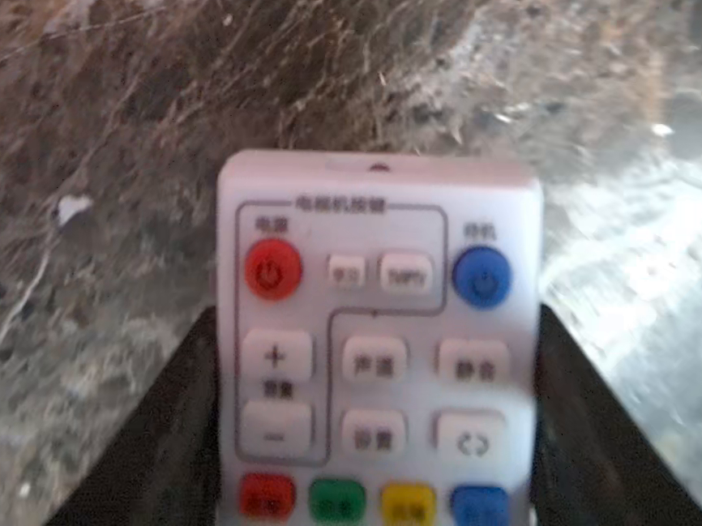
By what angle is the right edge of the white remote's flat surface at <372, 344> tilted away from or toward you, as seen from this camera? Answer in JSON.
{"direction": "toward", "degrees": 1}
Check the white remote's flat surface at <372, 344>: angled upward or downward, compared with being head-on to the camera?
down
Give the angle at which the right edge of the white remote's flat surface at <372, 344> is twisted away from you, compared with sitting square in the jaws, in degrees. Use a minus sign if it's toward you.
-1
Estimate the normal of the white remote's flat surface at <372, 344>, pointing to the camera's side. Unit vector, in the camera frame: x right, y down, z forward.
[-0.05, 0.35, -0.94]
